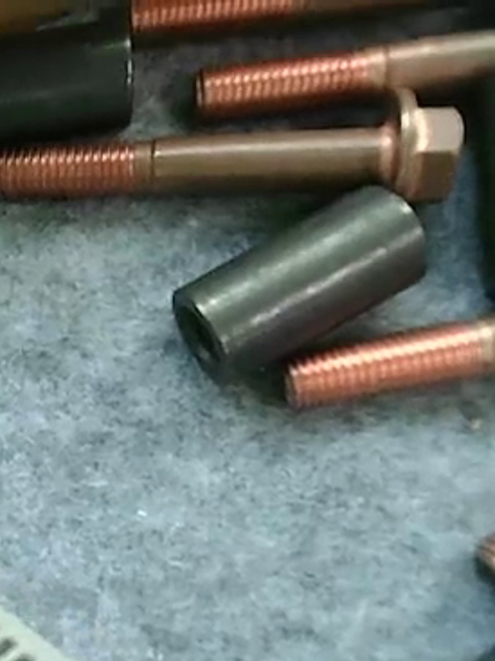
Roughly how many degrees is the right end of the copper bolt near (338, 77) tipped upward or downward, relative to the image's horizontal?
9° upward.
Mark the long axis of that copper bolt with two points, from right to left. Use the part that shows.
(494, 54) and (198, 101)
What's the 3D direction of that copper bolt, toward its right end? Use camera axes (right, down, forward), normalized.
[1.00, -0.06, 0.04]
